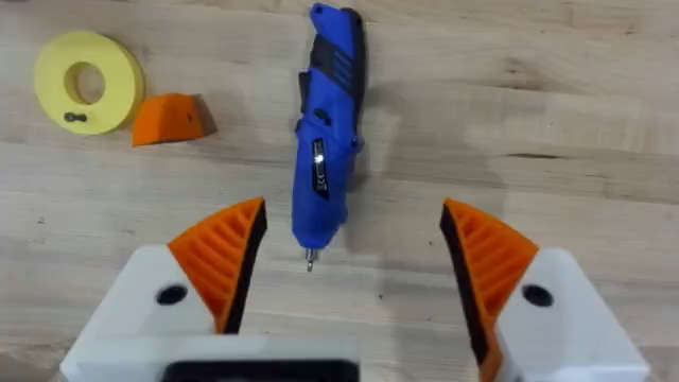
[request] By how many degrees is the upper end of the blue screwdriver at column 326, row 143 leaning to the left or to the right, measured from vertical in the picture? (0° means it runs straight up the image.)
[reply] right by 7°
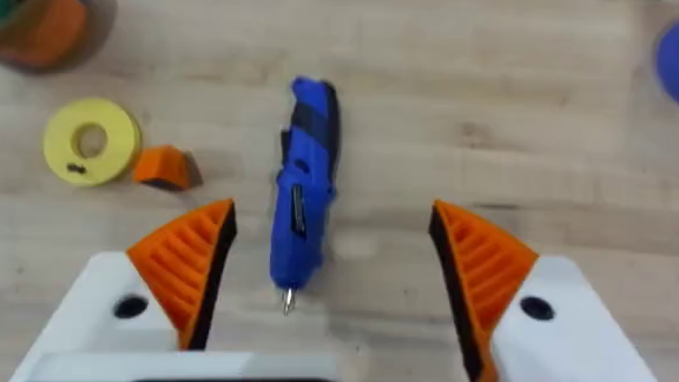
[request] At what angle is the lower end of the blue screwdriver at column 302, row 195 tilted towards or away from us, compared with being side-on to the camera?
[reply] towards by 9°
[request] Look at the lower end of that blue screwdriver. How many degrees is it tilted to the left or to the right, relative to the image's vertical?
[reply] left by 9°
